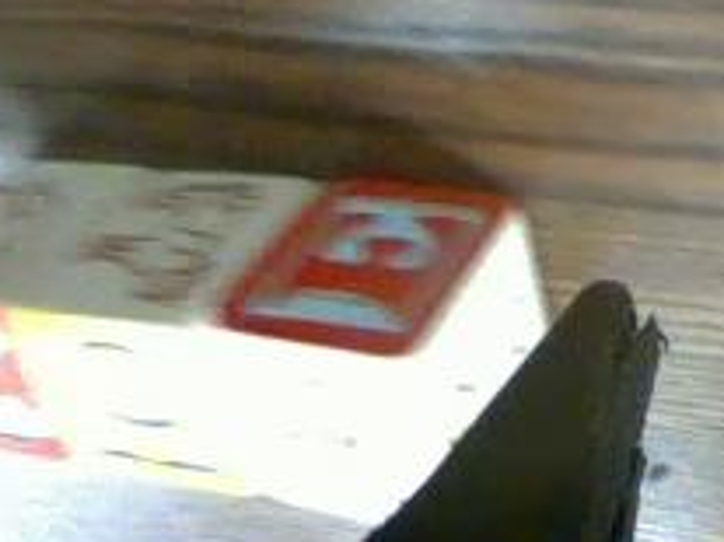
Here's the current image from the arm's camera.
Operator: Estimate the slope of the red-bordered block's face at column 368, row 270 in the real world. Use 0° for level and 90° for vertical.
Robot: 87°
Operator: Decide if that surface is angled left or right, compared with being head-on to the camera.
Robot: Left
